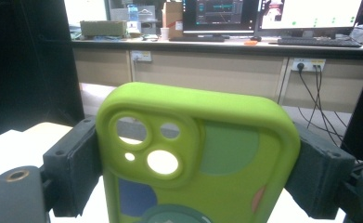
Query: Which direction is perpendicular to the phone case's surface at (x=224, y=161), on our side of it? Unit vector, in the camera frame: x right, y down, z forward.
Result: (-0.06, 0.37, -0.93)
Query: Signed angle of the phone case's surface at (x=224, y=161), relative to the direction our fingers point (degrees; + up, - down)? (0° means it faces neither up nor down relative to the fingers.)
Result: -4
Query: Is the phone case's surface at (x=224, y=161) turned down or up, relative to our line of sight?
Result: Down
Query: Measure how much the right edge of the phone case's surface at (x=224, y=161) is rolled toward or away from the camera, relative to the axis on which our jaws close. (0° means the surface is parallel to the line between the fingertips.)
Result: Toward the camera by 8°
